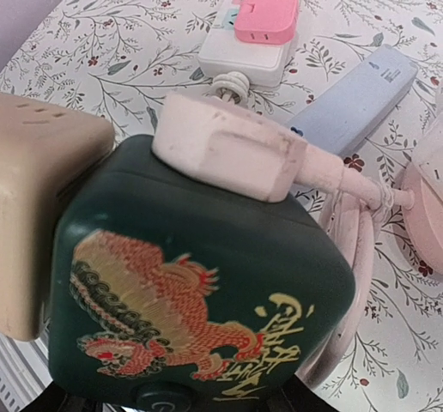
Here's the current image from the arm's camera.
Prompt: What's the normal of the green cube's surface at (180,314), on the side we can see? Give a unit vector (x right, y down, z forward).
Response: (0.13, 0.38, -0.91)

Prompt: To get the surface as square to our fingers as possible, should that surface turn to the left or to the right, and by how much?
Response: Turn it 2 degrees right

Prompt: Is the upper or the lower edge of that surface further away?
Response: Lower

